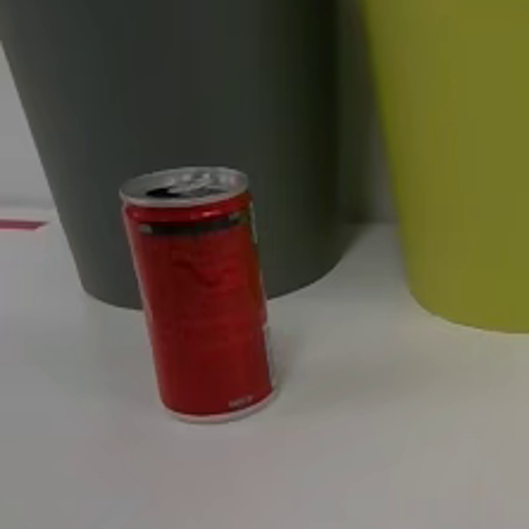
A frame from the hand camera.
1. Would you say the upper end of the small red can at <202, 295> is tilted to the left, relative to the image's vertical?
yes
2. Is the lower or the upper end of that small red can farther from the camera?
the lower end
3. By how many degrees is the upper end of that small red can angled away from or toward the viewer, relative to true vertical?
0 degrees
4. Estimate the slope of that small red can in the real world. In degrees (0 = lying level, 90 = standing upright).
89 degrees
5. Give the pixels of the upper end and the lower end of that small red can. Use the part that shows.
<183, 167> and <220, 420>
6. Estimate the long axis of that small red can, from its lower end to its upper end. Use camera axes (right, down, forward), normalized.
[-0.09, -0.93, -0.35]
